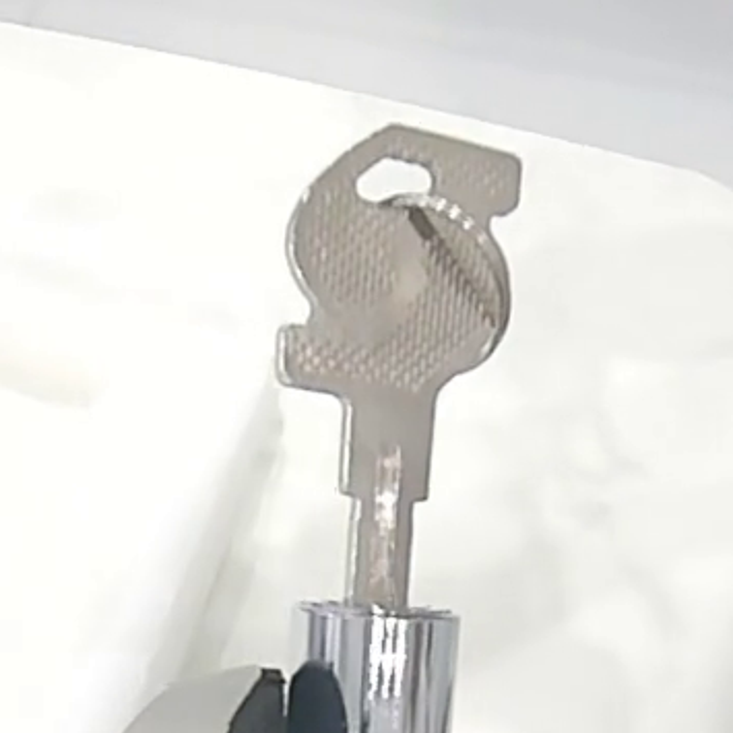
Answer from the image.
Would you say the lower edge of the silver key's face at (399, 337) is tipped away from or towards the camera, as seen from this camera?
Towards.
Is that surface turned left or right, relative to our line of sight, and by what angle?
Right by 12°.
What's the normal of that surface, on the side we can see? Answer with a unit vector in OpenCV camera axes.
[0.17, -0.22, -0.96]
